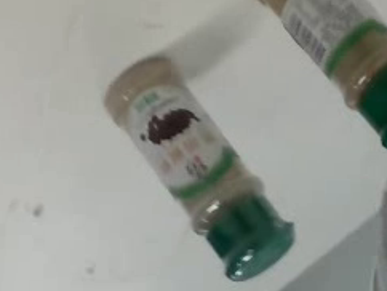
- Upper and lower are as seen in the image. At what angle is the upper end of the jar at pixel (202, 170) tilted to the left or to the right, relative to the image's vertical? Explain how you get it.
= Ends: upper (127, 69); lower (272, 264)
Result: 37° left
